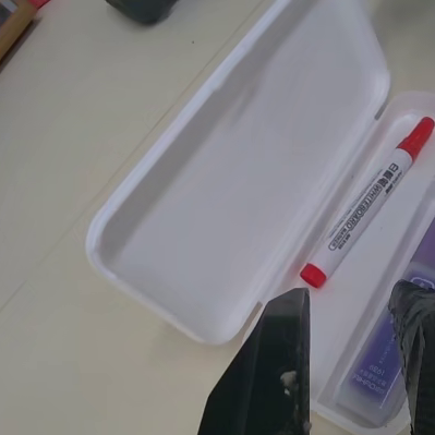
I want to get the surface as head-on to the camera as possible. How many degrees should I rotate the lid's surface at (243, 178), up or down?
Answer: Turn it 10 degrees up
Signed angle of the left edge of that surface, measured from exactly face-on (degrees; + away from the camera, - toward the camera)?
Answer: -37
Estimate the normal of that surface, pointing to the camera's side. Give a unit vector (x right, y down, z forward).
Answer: (0.55, 0.21, -0.81)
